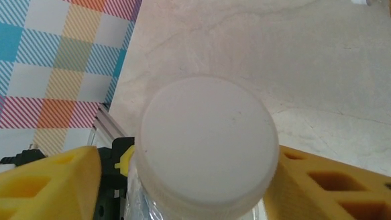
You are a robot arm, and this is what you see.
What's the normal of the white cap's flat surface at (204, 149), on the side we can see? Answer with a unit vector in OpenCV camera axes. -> x=0.08, y=-0.46, z=-0.88
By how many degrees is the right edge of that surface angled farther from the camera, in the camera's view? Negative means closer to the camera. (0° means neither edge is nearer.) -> 6
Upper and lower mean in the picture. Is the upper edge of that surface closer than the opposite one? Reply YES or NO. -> NO
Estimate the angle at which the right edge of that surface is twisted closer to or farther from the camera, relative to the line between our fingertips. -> 1 deg farther from the camera
